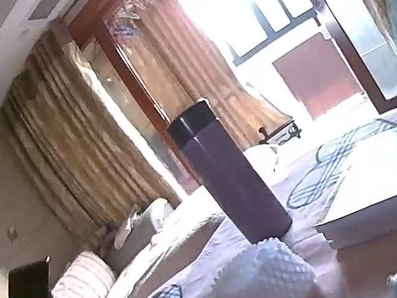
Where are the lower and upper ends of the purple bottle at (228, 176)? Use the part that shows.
(275, 241) and (184, 111)
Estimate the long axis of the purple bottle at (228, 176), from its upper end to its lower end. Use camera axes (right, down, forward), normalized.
x=0.59, y=0.80, z=-0.04
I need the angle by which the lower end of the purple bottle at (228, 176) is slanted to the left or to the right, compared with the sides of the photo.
To the right by 35 degrees
